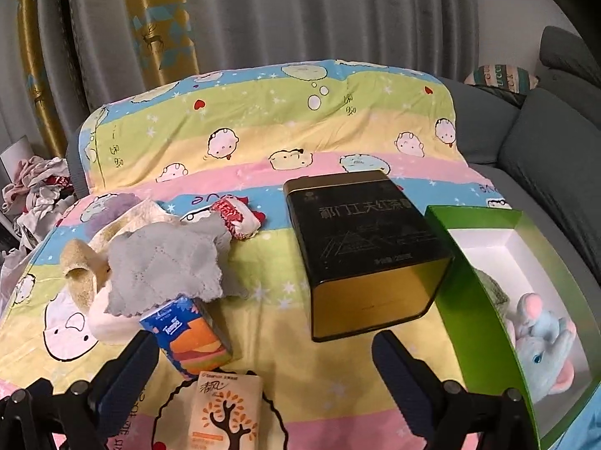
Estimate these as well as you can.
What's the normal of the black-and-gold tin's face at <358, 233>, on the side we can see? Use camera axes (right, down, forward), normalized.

(-0.06, -0.78, -0.63)

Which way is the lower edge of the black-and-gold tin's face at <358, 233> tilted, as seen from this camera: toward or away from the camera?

Toward the camera.

